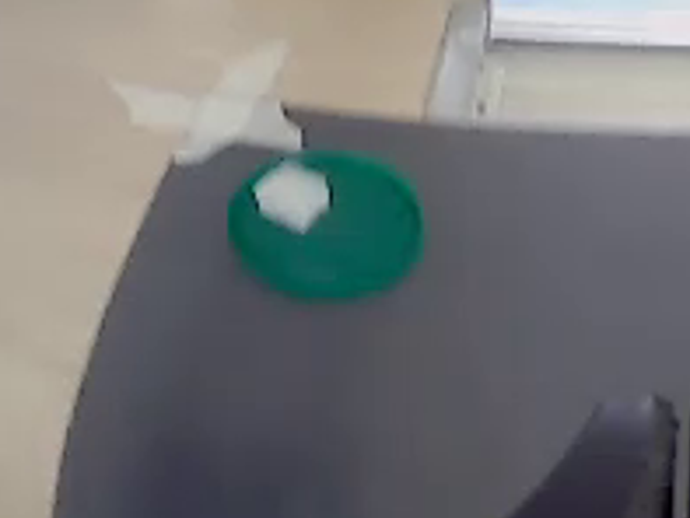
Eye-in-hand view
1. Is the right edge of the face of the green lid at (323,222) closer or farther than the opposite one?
closer
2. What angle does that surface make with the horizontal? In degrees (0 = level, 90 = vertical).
3 degrees
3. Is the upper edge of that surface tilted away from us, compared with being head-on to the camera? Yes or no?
yes
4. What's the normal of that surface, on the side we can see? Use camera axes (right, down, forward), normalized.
x=-0.18, y=-0.67, z=-0.72
